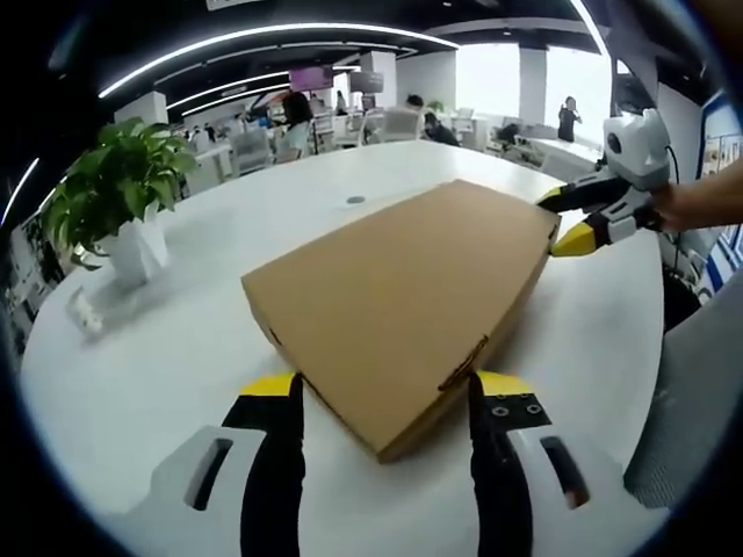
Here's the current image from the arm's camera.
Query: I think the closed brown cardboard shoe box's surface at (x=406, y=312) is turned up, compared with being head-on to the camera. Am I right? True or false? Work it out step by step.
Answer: Normal (right, down, forward): x=-0.05, y=-0.74, z=-0.67
Result: true
